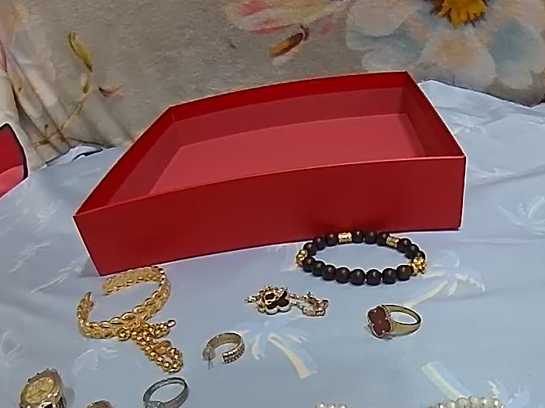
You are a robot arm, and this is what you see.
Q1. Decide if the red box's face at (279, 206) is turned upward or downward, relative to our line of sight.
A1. downward

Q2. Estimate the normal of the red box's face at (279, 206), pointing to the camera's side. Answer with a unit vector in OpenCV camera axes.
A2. x=-0.08, y=0.43, z=-0.90

